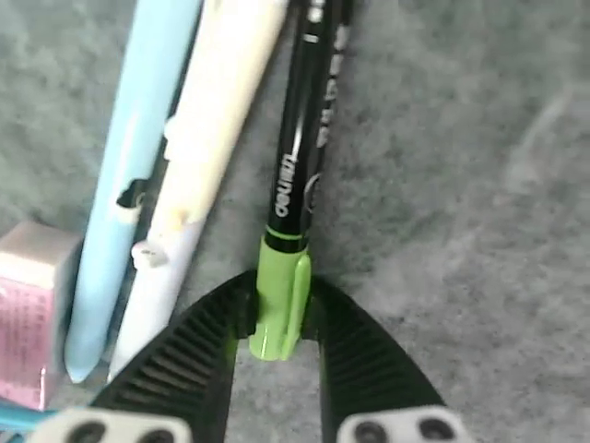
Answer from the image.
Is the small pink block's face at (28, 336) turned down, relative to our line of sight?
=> Yes
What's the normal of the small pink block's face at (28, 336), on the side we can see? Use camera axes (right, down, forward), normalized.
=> [-0.04, 0.48, -0.88]
